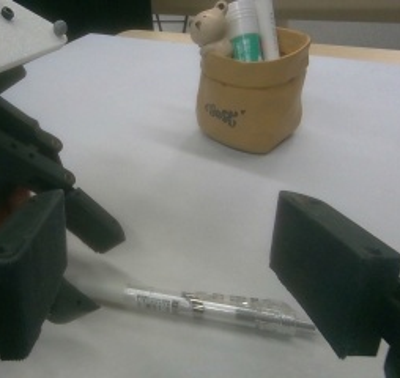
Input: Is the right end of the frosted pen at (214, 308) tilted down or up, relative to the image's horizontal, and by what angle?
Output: 7° down
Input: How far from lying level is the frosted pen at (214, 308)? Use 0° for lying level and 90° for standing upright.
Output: 0°
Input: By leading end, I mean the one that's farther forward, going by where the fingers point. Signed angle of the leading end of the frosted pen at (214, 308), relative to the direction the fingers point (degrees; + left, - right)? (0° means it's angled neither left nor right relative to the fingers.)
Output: 73
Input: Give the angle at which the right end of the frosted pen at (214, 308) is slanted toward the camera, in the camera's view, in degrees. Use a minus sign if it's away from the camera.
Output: 3
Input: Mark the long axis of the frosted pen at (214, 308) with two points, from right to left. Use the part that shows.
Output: (315, 321) and (124, 296)
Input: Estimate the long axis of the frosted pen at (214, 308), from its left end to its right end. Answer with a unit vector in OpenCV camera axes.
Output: (0.99, 0.04, -0.11)
